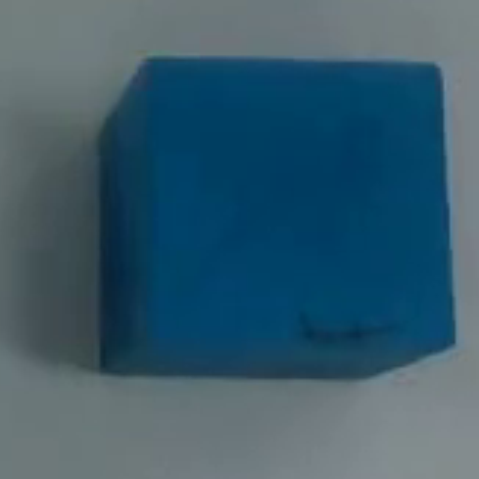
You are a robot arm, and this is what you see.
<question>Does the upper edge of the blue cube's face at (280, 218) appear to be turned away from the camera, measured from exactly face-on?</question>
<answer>Yes.</answer>
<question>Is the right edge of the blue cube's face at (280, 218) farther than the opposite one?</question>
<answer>Yes.</answer>
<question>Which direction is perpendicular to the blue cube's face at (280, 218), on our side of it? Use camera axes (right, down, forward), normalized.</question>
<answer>x=0.20, y=-0.21, z=-0.96</answer>
